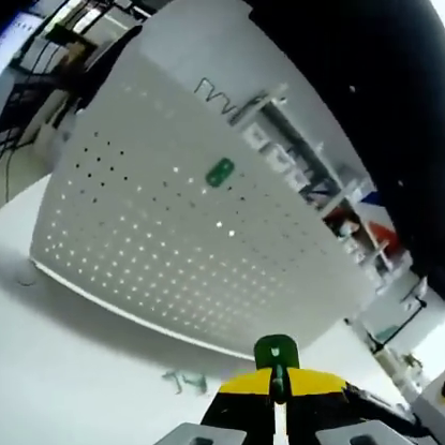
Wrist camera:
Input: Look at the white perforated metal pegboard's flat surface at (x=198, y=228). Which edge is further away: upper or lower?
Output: the lower edge
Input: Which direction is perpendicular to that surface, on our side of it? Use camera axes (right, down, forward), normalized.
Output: [0.15, 0.41, -0.90]
